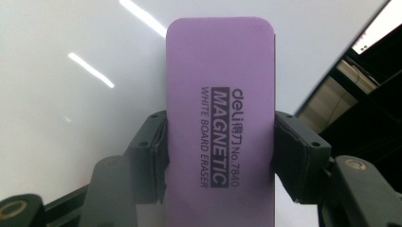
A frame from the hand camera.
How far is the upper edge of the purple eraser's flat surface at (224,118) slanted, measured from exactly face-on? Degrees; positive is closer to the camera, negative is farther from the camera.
6
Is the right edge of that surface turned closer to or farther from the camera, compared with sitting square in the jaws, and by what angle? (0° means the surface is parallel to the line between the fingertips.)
Closer by 1 degree
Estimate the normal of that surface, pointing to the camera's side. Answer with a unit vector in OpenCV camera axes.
x=-0.02, y=0.08, z=-1.00
